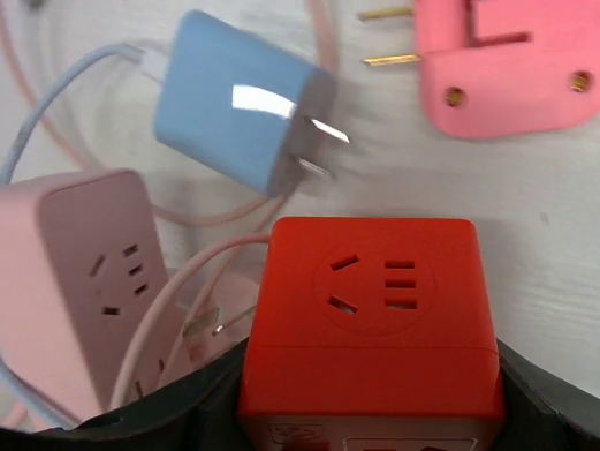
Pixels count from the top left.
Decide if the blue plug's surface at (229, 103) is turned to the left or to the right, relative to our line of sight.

left

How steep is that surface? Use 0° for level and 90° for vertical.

2 deg

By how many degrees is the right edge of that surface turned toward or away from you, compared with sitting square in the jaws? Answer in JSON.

{"direction": "toward", "degrees": 8}

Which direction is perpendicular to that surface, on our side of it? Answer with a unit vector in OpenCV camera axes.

[-0.30, 0.15, -0.94]

